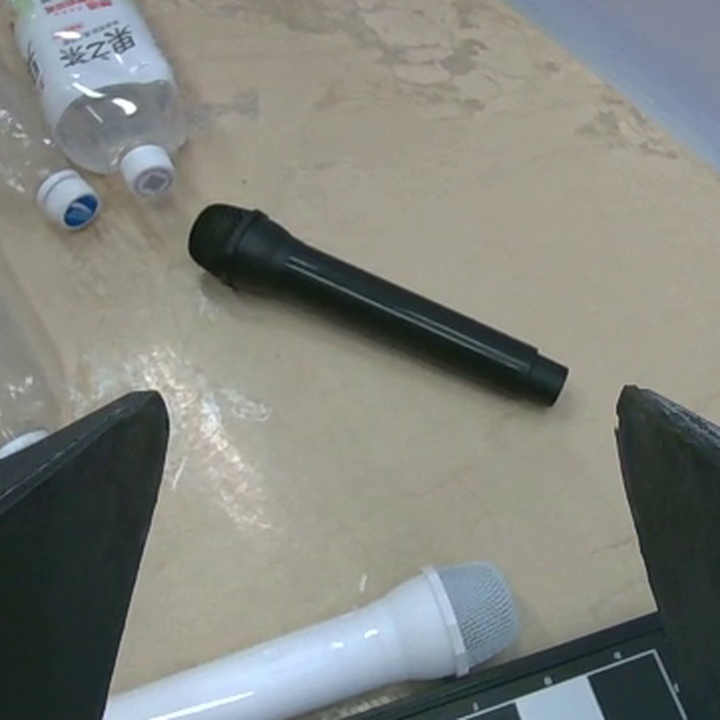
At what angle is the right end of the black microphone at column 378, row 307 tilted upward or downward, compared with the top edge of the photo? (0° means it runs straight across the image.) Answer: Downward by 24°.
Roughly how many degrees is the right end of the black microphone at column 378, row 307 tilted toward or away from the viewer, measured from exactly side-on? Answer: Toward the viewer by 8°.
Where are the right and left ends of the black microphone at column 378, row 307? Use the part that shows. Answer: column 561, row 388 and column 193, row 224
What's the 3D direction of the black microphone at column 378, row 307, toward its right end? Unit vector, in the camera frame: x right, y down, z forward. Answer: (0.90, 0.41, -0.12)
